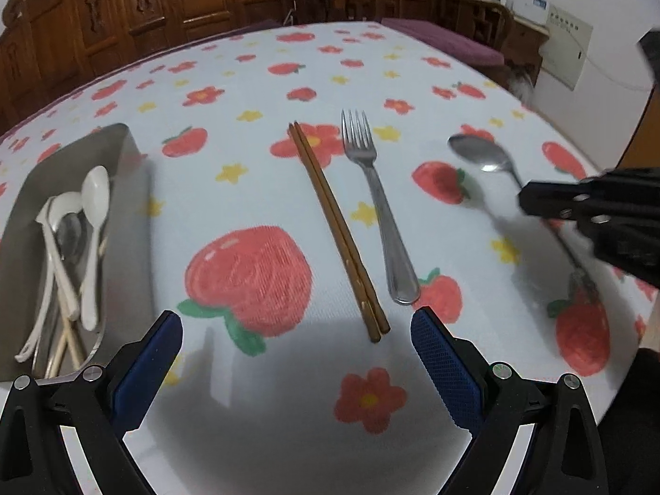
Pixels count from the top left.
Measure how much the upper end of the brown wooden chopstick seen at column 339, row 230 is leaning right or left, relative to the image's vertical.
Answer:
Left by 22 degrees
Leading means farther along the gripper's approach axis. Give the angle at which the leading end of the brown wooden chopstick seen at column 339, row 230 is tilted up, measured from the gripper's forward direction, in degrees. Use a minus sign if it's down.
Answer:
36
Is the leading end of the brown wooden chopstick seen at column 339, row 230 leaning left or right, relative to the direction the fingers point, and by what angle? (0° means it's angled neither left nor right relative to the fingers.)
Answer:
Left by 16 degrees
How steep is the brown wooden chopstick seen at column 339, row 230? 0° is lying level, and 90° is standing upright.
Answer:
0 degrees
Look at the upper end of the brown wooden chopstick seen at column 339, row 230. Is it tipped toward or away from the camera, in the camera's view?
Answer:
Away
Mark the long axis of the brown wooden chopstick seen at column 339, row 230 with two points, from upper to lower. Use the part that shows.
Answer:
column 293, row 123 and column 382, row 339
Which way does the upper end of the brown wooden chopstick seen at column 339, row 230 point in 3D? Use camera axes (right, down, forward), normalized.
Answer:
[-0.29, -0.80, 0.52]
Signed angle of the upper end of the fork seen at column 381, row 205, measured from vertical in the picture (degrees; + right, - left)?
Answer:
-18
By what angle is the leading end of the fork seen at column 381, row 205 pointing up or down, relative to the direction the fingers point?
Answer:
Up by 37 degrees
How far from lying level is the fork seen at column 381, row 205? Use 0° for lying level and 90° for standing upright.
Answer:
0 degrees
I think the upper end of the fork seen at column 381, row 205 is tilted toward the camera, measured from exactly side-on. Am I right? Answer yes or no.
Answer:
No
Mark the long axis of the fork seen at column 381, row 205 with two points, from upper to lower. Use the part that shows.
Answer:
column 346, row 109 and column 409, row 305
